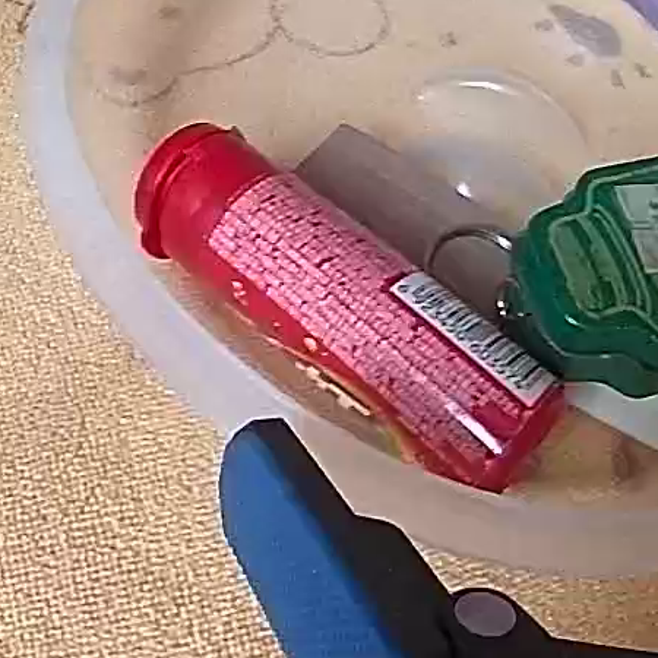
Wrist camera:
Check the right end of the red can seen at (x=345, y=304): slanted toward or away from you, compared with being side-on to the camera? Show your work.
Ends: right (x=529, y=458); left (x=151, y=154)
Axis, left to right (right, down, forward): x=0.75, y=0.60, z=-0.28
Result: Toward

